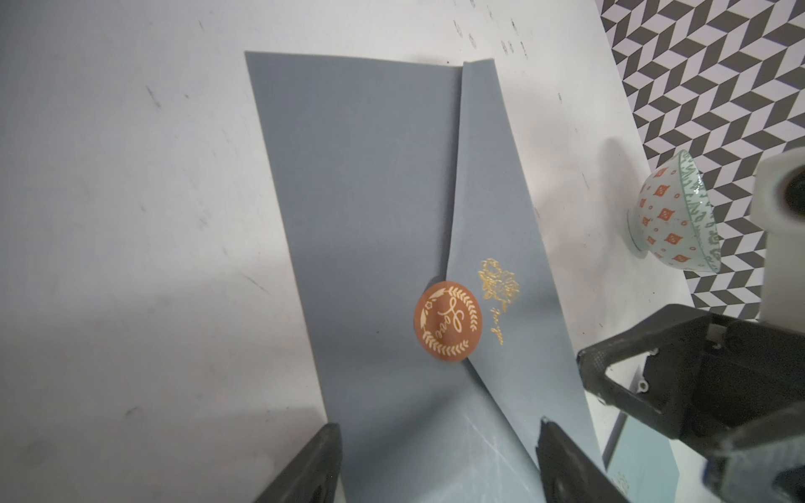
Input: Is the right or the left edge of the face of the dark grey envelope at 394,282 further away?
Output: Right.
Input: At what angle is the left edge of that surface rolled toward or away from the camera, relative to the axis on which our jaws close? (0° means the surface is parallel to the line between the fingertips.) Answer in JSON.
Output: {"direction": "toward", "degrees": 32}
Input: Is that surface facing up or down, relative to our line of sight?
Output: Up.
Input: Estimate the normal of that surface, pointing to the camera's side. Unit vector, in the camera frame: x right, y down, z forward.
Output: x=0.46, y=-0.23, z=-0.86
